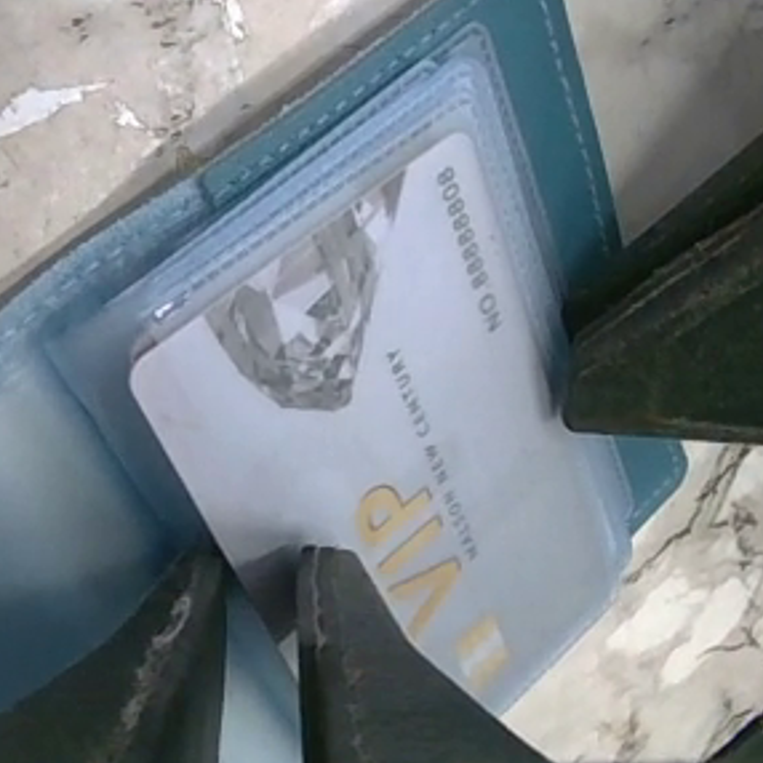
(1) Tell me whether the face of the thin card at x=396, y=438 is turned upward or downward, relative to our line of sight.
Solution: Down.
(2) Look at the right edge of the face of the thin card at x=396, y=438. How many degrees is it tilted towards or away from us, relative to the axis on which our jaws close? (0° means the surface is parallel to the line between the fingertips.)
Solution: 34° away.
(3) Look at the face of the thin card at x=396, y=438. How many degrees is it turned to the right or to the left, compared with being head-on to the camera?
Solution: 40° right.
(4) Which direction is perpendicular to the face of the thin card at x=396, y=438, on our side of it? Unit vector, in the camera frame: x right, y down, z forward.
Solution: [0.60, 0.24, -0.76]
